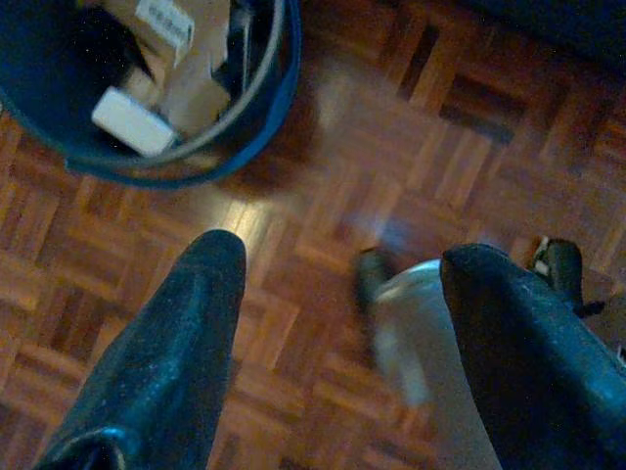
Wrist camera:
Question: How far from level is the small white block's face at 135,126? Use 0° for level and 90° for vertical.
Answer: 15°

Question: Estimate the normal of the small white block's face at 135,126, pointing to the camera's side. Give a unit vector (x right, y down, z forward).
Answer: (0.18, -0.01, -0.98)

